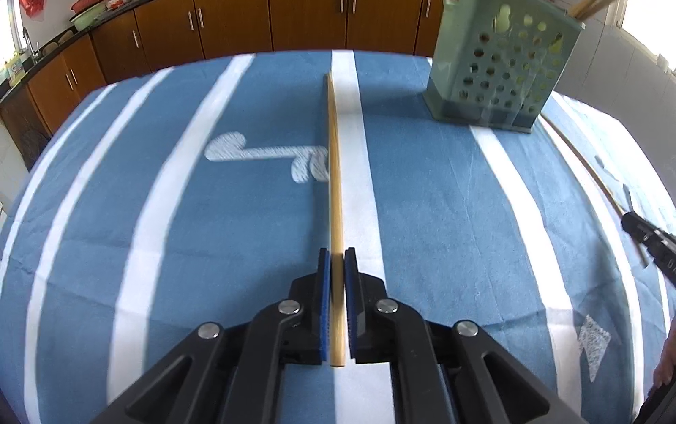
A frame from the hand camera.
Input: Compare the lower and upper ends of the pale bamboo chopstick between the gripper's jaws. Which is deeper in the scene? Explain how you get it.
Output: Ends: upper (331, 72); lower (341, 366)
Axis, lower to upper (right, down, forward): (-0.03, -0.79, 0.61)
Result: Upper
